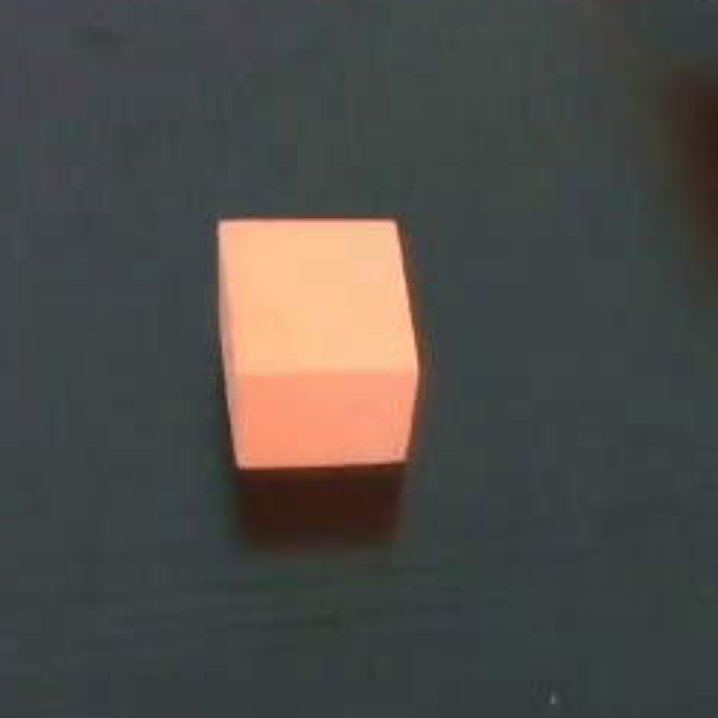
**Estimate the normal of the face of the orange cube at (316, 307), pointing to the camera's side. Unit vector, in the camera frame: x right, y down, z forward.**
(0.04, -0.58, -0.81)

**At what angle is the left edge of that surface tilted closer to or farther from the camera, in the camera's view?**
Closer by 1 degree

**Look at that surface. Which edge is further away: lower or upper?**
Upper

